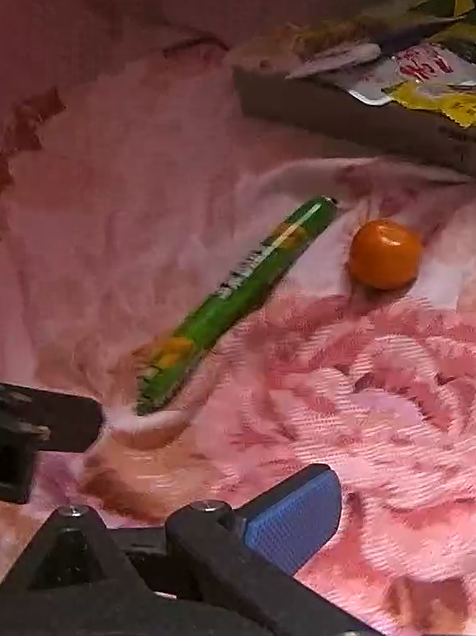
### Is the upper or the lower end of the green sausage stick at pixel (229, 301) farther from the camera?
The upper end.

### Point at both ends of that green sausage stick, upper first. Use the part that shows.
(332, 200) and (133, 409)

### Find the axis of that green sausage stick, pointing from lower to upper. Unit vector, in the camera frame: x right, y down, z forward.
x=0.65, y=-0.67, z=0.37

